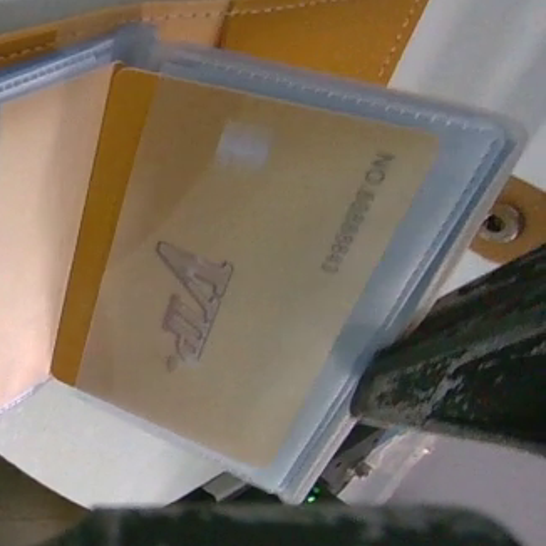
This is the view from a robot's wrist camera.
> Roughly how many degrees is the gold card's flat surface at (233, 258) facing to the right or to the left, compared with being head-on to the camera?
18° left.
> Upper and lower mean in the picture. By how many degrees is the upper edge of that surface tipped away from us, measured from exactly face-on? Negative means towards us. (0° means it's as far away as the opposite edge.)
-24
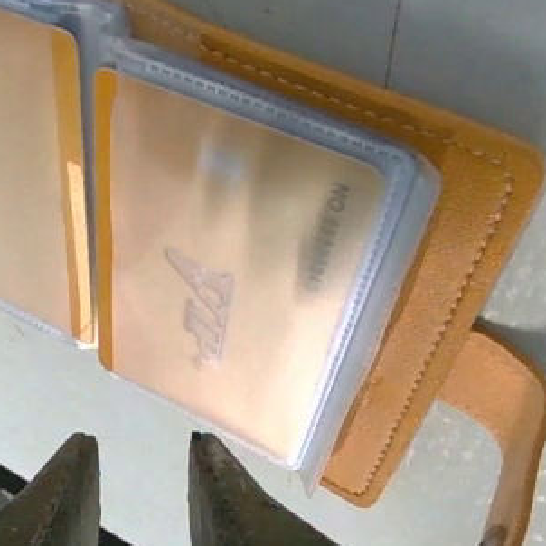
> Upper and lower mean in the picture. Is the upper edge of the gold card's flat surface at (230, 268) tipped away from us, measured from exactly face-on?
No.
